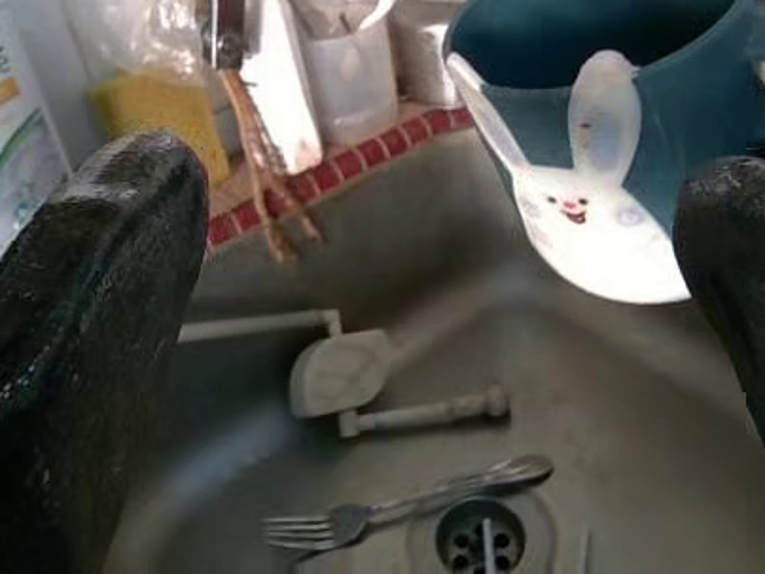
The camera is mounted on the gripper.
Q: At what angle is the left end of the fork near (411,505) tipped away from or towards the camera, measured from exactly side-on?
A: Towards the camera by 5°.
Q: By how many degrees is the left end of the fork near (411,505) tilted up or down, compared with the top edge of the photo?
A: Down by 17°.
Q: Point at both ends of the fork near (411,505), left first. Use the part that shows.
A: (267,549) and (550,461)
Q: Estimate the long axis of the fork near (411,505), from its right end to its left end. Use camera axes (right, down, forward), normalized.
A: (-0.96, 0.24, -0.12)
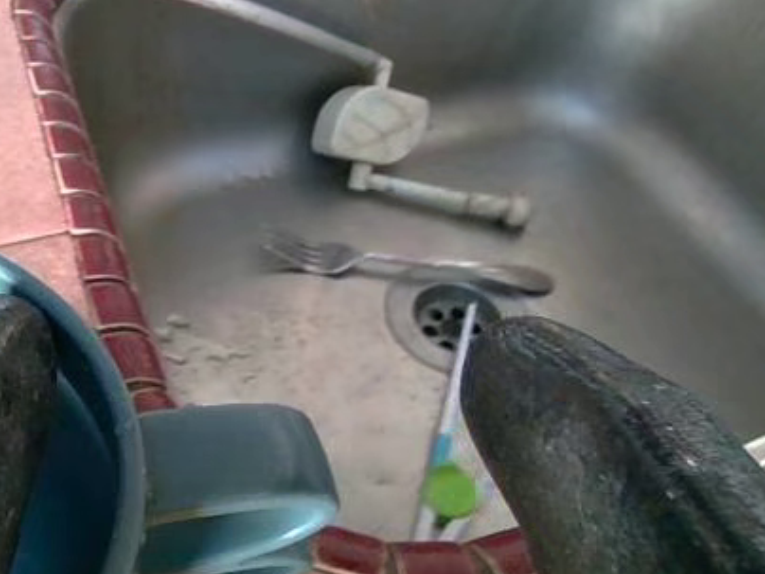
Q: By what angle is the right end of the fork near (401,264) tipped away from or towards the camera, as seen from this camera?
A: Away from the camera by 14°.
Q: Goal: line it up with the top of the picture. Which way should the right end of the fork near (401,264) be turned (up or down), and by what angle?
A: Turn it up by 6°.
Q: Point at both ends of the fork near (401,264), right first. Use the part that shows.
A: (554,279) and (261,250)
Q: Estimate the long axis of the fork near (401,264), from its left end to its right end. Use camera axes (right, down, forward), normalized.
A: (0.97, 0.10, 0.22)
